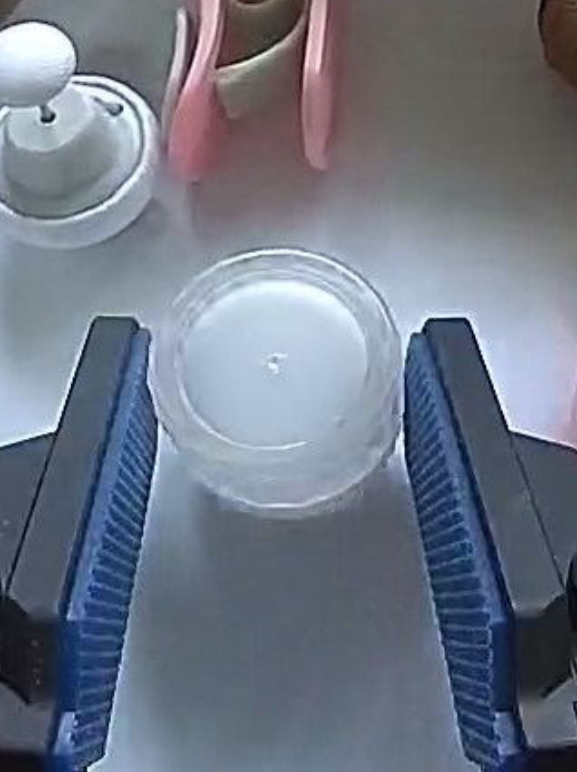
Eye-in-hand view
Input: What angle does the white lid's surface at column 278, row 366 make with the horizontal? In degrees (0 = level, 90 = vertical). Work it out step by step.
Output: Normal (right, down, forward): [-0.17, -0.23, -0.96]
Up: [-0.12, -0.39, -0.91]
Result: 10 degrees
